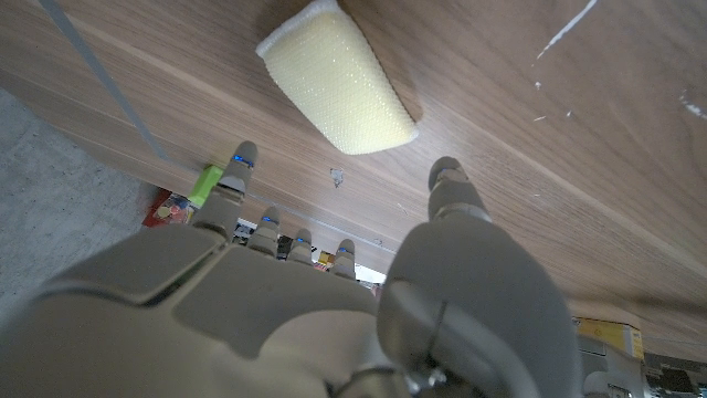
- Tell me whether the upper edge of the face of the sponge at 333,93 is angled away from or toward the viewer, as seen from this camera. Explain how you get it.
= Normal (right, down, forward): (-0.24, 0.85, -0.47)
Result: toward
